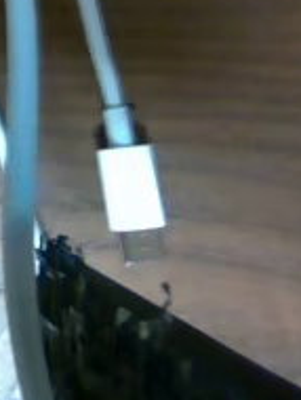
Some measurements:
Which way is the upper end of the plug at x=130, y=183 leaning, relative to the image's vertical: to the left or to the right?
left
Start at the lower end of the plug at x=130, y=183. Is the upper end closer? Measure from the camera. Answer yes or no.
yes
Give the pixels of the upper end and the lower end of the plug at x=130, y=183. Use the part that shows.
x=116, y=106 and x=145, y=263
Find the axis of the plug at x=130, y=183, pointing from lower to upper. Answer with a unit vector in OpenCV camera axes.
[-0.12, -0.95, -0.29]
